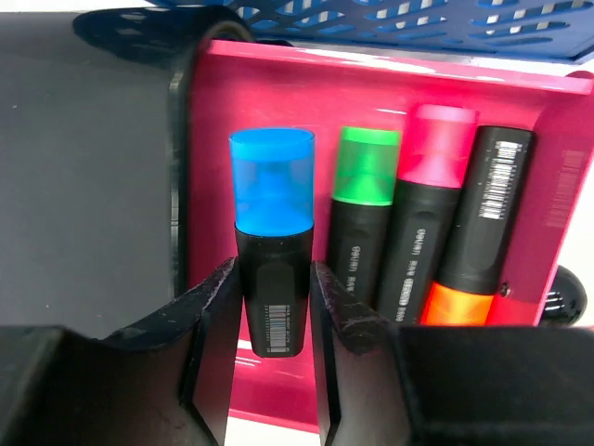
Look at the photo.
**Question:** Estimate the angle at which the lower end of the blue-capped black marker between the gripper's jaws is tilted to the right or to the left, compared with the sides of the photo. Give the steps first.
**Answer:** Ends: lower column 274, row 356; upper column 276, row 128
Result: 0 deg

